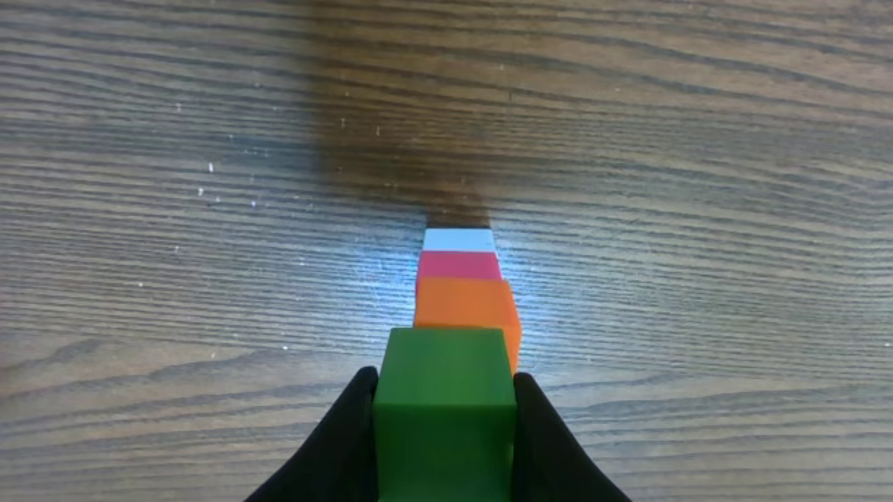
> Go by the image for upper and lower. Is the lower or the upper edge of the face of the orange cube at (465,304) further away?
the upper edge
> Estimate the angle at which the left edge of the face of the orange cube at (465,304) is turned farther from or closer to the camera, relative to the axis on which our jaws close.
1° farther from the camera
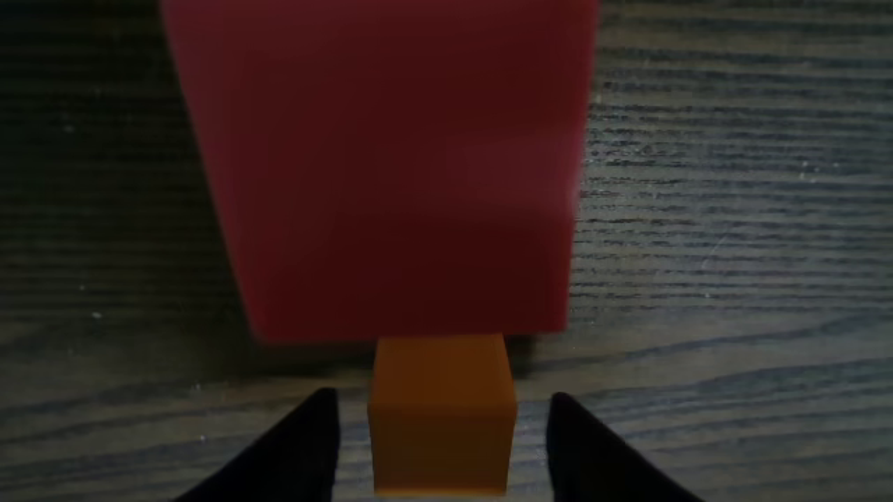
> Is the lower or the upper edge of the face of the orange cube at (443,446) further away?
the lower edge
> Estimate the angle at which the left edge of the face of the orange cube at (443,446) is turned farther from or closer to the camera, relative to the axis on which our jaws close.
3° closer to the camera
